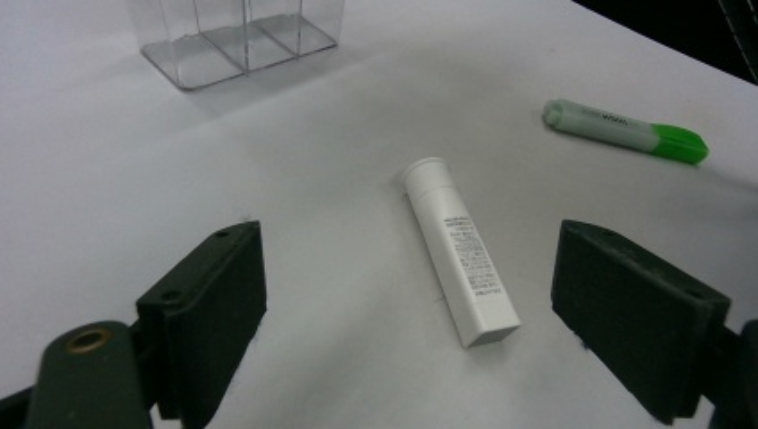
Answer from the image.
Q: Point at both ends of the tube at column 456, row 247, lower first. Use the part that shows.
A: column 498, row 339 and column 416, row 161
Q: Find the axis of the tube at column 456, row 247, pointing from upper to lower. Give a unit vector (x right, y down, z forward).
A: x=0.28, y=0.79, z=-0.54
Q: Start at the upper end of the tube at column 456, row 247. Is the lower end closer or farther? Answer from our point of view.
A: Closer.
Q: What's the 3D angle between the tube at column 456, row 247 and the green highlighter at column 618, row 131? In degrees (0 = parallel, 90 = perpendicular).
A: 66°.
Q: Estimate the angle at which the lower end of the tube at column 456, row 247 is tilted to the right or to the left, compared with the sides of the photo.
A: Right by 25°.
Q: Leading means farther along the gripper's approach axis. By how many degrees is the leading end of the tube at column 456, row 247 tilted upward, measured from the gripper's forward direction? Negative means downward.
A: 38
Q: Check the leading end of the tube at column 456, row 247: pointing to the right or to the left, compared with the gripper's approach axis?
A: Left.
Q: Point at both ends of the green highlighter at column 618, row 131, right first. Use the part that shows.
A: column 708, row 153 and column 542, row 113
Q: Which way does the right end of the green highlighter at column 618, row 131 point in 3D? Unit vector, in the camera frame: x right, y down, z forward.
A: x=0.98, y=0.21, z=0.07
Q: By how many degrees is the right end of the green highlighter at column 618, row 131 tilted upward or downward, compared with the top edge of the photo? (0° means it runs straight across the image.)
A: Down by 13°.
